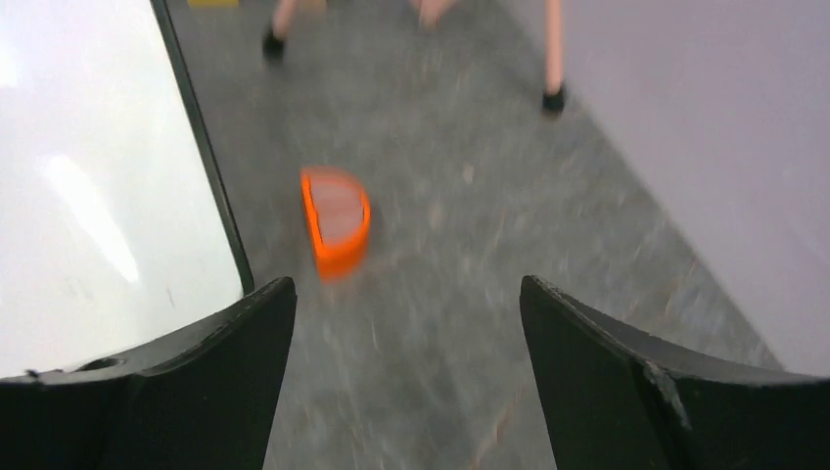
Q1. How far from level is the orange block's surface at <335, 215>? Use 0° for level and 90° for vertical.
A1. 1°

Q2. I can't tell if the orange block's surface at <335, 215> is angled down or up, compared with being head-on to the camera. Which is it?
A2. up

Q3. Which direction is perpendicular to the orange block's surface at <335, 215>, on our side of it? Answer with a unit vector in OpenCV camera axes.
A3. x=0.14, y=-0.58, z=-0.80

